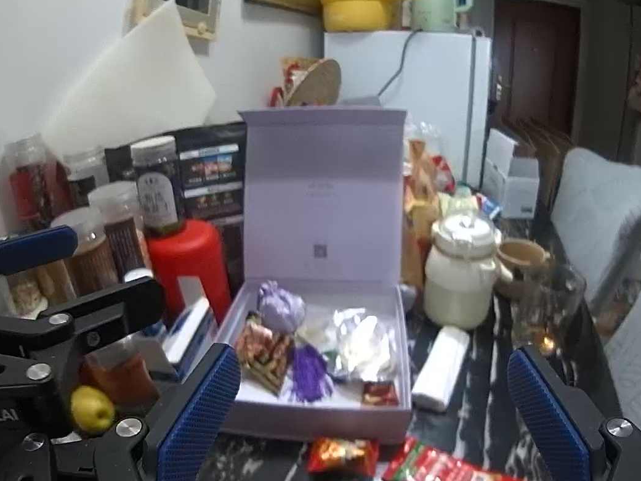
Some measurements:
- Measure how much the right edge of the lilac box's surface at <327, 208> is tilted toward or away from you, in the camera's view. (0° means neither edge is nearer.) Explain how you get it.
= Normal (right, down, forward): x=-0.13, y=0.07, z=-0.99
Result: 6 degrees toward me
